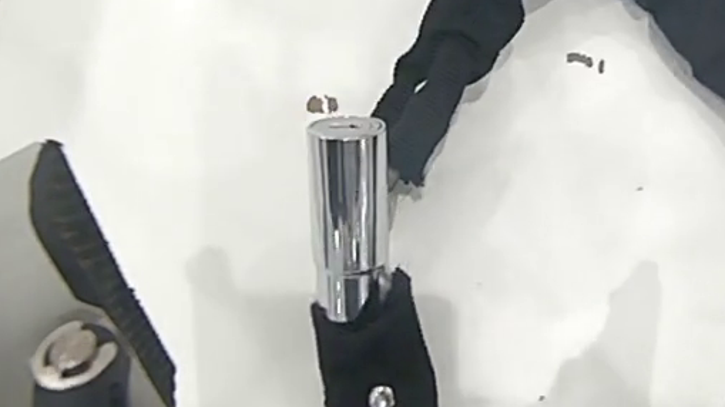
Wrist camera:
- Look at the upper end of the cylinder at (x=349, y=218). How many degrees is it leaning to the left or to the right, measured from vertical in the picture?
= 0°.
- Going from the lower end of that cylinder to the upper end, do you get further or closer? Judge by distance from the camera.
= Closer.
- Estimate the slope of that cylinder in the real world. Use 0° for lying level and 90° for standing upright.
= 30°.
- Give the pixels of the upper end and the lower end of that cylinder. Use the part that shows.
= (x=350, y=117) and (x=349, y=322)
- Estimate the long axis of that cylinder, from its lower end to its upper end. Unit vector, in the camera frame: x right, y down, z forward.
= [0.01, -0.95, -0.31]
